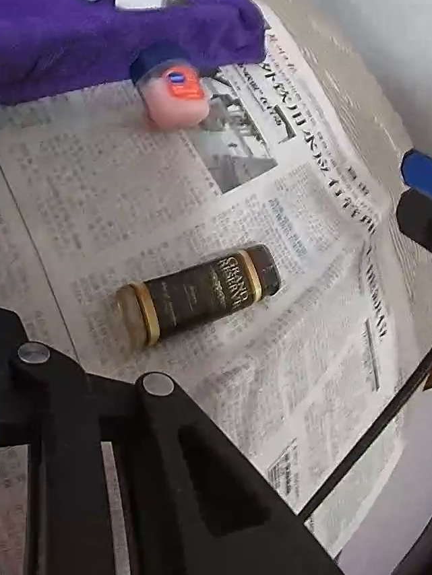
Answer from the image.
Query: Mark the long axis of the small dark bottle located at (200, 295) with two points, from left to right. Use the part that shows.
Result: (122, 321) and (275, 262)
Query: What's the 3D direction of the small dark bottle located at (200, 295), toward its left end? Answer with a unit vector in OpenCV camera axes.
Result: (-0.69, 0.23, -0.69)
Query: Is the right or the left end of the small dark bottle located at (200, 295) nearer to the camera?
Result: Left
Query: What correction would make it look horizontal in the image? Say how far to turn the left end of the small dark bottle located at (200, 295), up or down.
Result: Turn it 21° up
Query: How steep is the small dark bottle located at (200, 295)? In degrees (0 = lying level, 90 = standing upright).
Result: 1°
